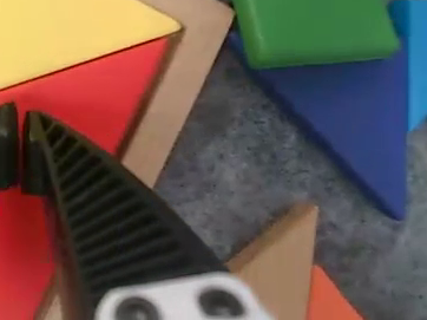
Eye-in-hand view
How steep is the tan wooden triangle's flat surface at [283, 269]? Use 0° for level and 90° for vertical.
4°
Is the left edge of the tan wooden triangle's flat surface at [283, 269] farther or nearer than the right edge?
Nearer
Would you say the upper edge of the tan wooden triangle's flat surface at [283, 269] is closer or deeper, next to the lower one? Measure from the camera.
Closer
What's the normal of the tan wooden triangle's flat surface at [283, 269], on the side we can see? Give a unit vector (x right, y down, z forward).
[0.33, 0.22, -0.92]
